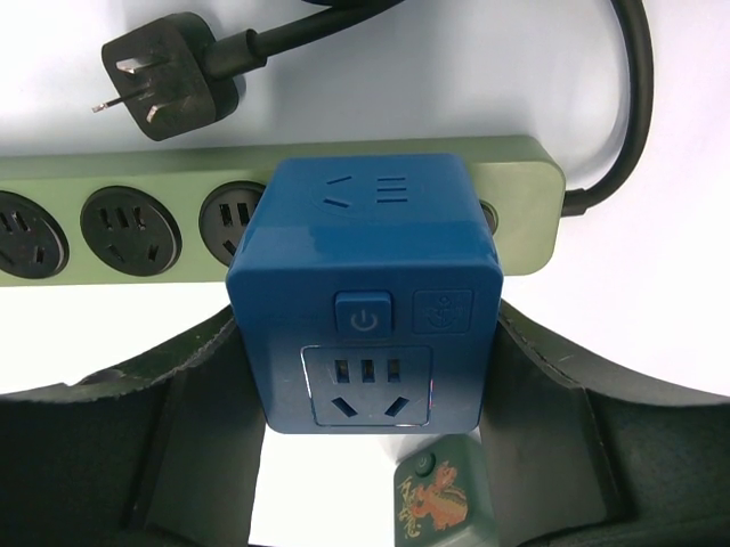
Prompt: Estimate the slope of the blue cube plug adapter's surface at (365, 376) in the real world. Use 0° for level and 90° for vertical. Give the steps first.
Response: Normal (right, down, forward): (-0.03, 0.52, -0.86)
Up: (-0.06, 0.45, -0.89)
Result: 5 degrees

